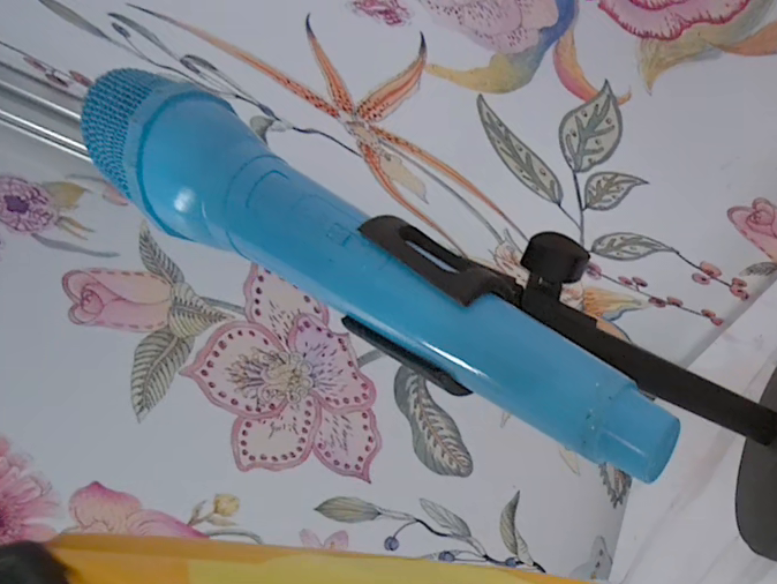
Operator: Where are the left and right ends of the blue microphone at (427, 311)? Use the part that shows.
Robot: (84, 104) and (668, 458)
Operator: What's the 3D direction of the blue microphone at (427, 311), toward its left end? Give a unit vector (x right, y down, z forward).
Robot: x=-0.75, y=-0.38, z=0.54
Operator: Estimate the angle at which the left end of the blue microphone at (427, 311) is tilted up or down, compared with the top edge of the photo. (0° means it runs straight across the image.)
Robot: up by 31 degrees
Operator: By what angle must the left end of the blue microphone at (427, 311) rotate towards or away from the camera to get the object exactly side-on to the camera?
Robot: turn it towards the camera by 34 degrees
